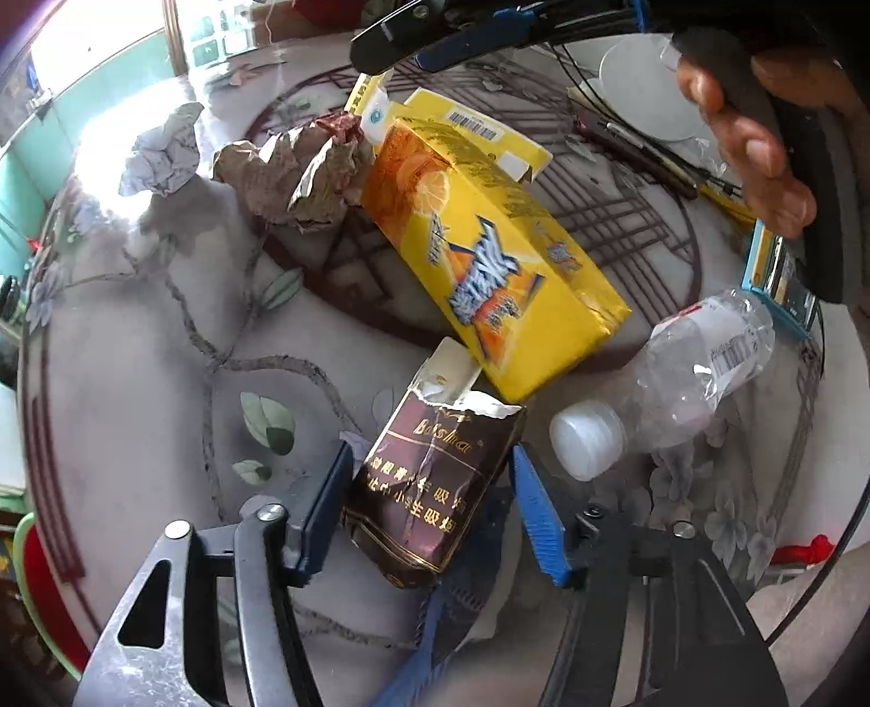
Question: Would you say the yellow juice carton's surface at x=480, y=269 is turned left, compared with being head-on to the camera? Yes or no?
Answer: Yes.

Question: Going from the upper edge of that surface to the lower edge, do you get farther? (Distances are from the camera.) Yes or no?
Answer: Yes.

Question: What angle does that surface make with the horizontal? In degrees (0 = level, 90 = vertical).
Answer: 69°.

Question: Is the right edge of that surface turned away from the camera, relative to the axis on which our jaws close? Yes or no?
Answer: No.

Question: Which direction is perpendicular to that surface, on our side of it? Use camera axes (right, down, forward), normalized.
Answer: (-0.71, 0.30, -0.63)

